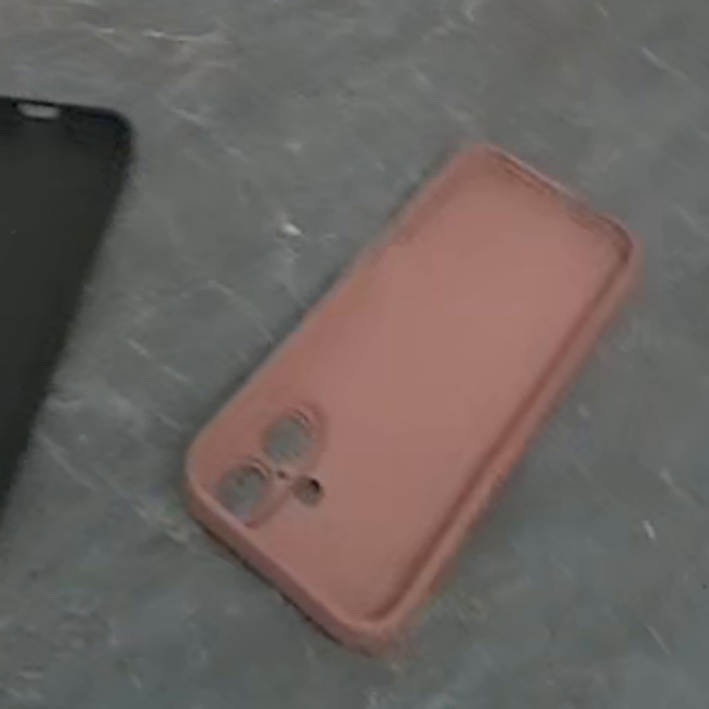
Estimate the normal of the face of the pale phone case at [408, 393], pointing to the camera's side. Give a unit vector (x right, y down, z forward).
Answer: (0.02, -0.59, -0.81)
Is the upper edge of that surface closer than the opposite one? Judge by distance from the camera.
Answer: No
